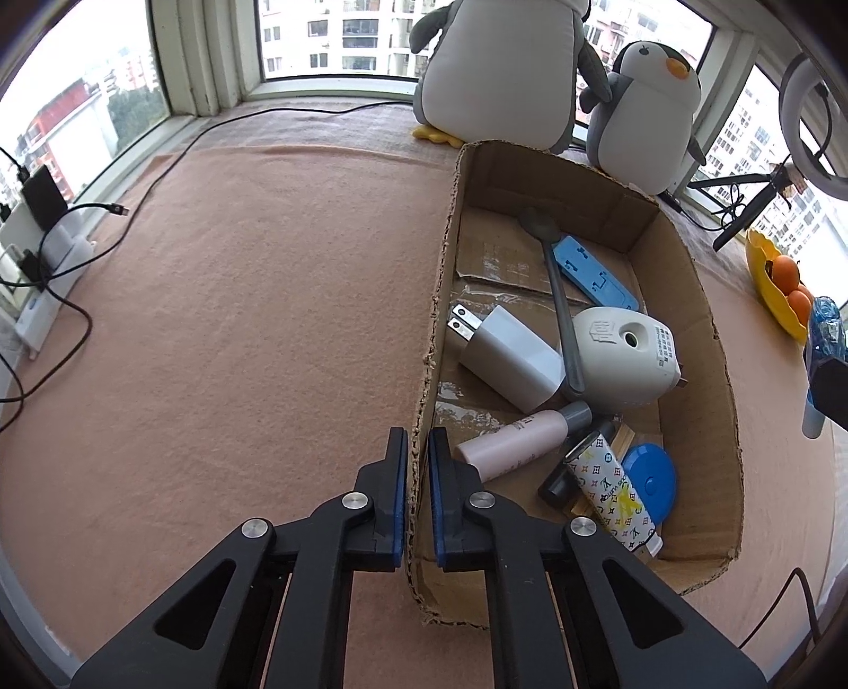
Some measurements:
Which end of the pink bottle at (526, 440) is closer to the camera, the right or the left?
left
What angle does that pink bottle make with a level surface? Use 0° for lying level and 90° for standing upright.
3 degrees
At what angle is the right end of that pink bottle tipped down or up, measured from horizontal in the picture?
up by 24 degrees
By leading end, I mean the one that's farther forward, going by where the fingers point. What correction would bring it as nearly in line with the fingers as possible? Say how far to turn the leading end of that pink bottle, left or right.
turn it left by 71 degrees
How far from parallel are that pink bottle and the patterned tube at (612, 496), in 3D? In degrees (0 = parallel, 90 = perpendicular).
72 degrees
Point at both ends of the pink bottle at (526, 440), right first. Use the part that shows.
(590, 409) and (460, 467)
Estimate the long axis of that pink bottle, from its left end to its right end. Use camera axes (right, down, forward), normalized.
[0.92, -0.23, 0.30]
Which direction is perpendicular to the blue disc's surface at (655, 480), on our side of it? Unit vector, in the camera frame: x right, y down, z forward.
[0.10, -0.45, -0.89]
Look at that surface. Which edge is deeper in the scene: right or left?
right
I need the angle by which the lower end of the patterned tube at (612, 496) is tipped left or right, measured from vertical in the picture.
right by 33 degrees
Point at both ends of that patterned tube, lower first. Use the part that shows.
(644, 548) and (577, 444)
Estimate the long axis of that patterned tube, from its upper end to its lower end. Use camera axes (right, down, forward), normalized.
[0.59, 0.78, -0.21]
